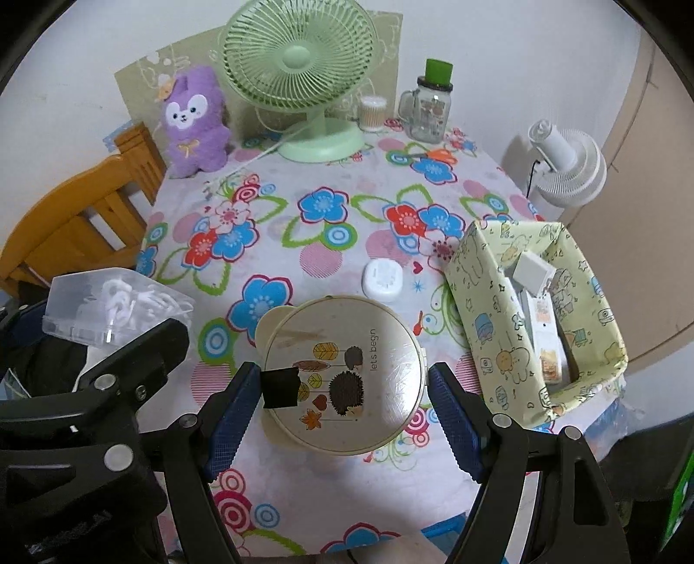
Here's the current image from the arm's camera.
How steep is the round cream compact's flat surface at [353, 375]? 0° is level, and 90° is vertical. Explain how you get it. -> Normal (right, down, forward): (-0.07, -0.31, -0.95)
Up: (0.00, -0.52, -0.85)
Result: 14°.
